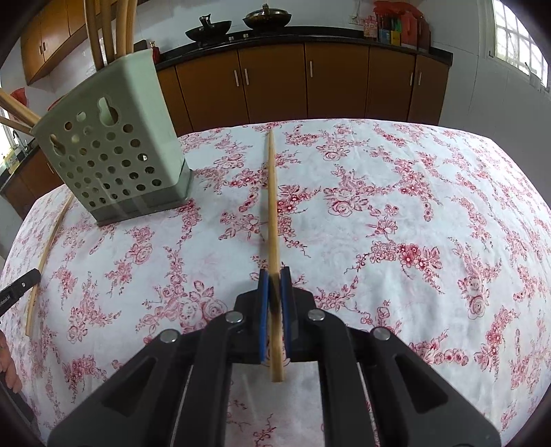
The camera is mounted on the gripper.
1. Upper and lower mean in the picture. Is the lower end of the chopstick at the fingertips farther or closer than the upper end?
Closer.
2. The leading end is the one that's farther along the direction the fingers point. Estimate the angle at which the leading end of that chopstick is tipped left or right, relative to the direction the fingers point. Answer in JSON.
{"direction": "left", "degrees": 2}
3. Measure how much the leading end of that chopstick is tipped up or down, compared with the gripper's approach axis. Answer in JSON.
{"direction": "up", "degrees": 34}
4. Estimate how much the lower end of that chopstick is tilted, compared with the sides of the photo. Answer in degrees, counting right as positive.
2
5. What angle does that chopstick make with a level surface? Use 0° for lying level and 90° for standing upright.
1 degree.
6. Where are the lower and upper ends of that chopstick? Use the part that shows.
(x=277, y=381) and (x=270, y=129)
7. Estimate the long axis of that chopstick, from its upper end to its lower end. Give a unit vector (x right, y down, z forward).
[0.03, 0.75, -0.66]
